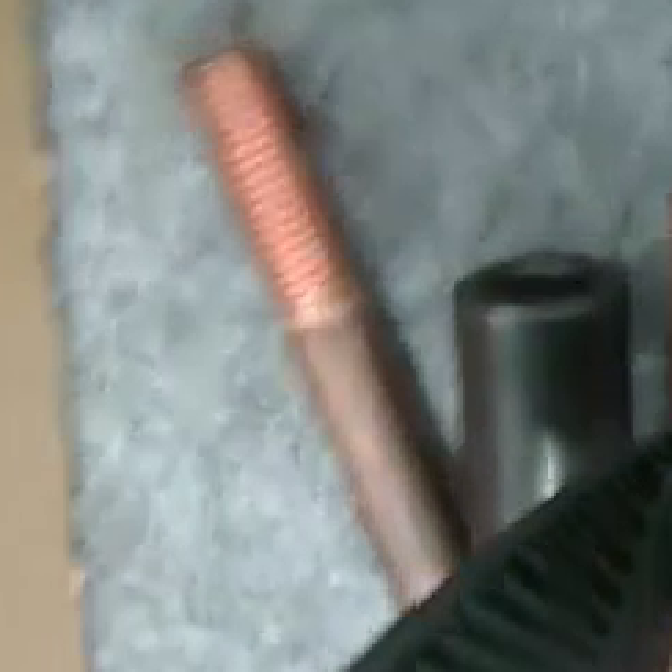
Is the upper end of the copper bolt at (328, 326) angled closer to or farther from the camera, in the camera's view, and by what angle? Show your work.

Ends: upper (218, 50); lower (433, 594)
Axis, lower to upper (right, down, forward): x=-0.36, y=-0.93, z=-0.05
Result: 3 degrees closer

